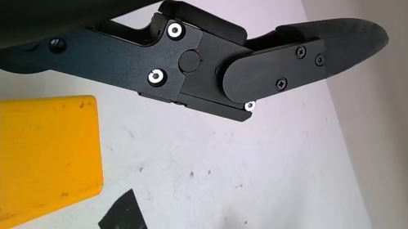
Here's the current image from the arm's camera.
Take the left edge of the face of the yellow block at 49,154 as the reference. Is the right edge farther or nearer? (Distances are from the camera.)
Farther
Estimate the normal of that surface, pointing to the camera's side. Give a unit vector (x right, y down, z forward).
[0.80, -0.07, -0.60]
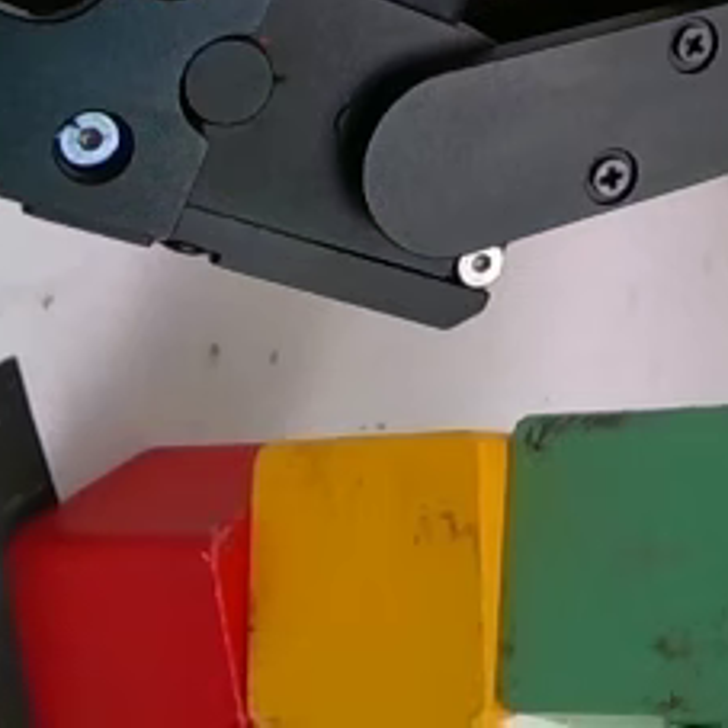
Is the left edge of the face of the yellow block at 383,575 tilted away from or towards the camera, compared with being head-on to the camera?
Away from the camera
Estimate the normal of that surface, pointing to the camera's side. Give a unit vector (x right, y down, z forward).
[-0.46, 0.03, -0.89]
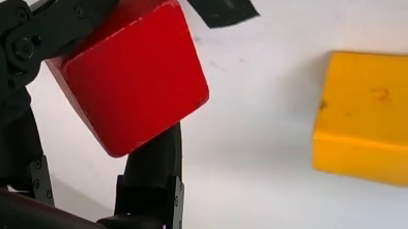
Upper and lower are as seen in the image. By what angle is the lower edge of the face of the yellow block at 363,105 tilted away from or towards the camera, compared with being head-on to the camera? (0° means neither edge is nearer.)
30° towards the camera
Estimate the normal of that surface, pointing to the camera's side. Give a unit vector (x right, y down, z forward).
[-0.20, -0.48, -0.85]
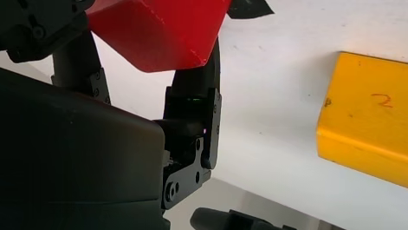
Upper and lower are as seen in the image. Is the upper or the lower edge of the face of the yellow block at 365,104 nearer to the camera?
The lower edge
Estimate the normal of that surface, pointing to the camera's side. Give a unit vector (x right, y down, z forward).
[-0.26, -0.38, -0.89]
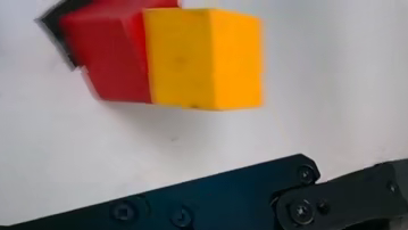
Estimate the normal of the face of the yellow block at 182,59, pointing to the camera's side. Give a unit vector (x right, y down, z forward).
[-0.63, 0.14, -0.76]
